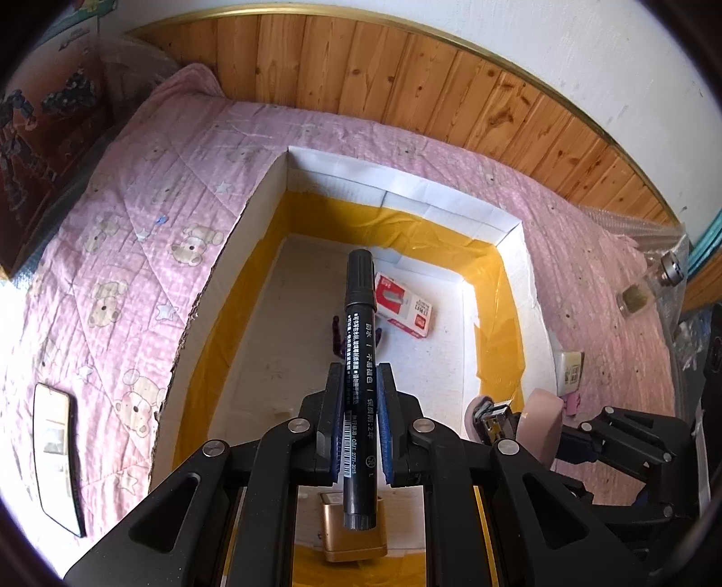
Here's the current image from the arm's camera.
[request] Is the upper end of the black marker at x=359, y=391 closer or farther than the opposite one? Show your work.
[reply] Ends: upper x=359, y=249; lower x=359, y=529
Axis, lower to upper (right, down, forward): x=-0.01, y=-0.87, z=0.50
Result: farther
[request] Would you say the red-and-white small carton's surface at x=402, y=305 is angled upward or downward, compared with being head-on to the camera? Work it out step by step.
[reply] Normal (right, down, forward): x=0.48, y=-0.31, z=-0.82
Result: up
